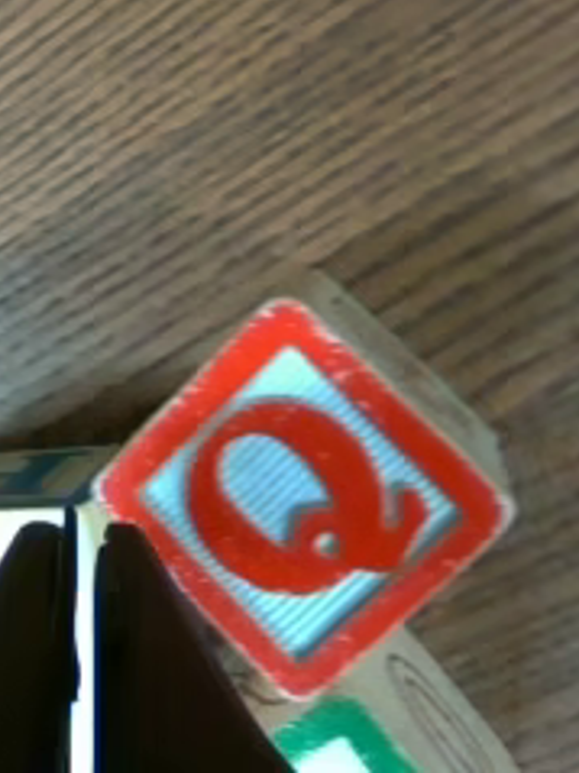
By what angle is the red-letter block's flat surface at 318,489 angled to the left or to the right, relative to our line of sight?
6° left
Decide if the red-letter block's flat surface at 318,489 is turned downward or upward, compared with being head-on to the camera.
Down
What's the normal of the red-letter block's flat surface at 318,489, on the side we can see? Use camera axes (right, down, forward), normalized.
(-0.12, 0.21, -0.97)
